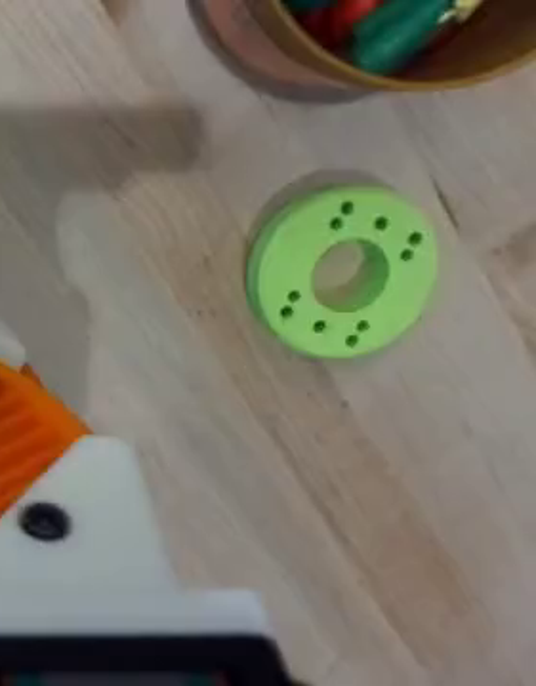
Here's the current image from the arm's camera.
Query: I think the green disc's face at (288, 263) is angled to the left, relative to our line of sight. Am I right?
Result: No
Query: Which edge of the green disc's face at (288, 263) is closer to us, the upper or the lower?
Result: Upper
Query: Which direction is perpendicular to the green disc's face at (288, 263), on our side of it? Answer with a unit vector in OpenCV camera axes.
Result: (0.37, 0.28, -0.89)
